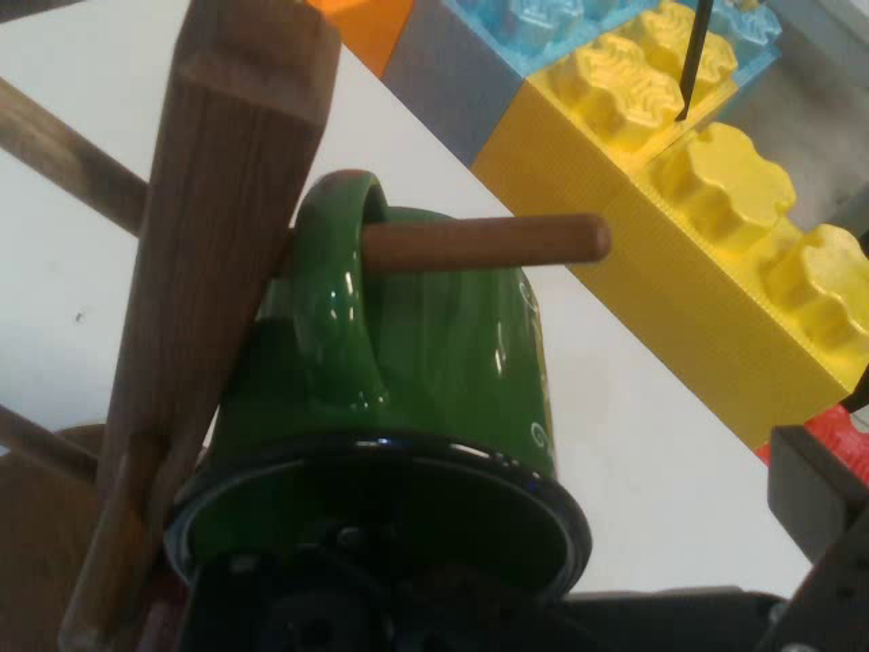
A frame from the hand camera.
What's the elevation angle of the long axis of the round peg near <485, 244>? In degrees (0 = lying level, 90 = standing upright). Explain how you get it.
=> Ends: right <610, 237>; left <363, 252>
Axis, left to right (right, down, forward): x=0.99, y=-0.05, z=-0.12
Up: x=0.38, y=-0.49, z=-0.78
Result: 30°
